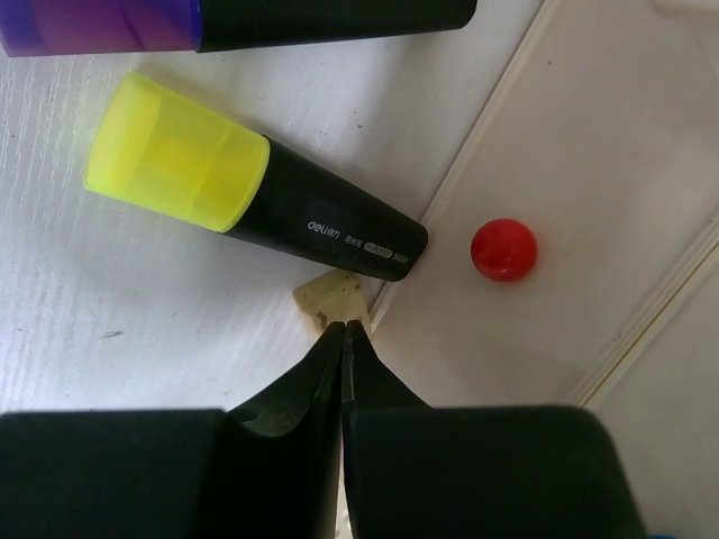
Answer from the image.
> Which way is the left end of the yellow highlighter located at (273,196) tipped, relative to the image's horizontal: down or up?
Up
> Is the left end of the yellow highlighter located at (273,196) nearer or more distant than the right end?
Nearer
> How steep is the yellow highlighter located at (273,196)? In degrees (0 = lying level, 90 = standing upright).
1 deg
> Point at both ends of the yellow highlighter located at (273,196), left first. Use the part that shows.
(101,123) and (420,258)
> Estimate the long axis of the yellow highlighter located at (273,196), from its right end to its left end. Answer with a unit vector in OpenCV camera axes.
[-0.67, -0.23, -0.70]
